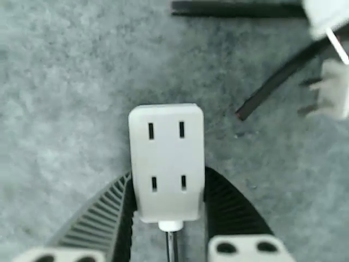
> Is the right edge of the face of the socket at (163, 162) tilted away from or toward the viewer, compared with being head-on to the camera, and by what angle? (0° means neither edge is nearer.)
3 degrees toward
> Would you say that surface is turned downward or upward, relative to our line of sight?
Down
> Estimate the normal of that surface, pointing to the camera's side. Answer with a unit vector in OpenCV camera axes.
[0.00, 0.28, -0.96]
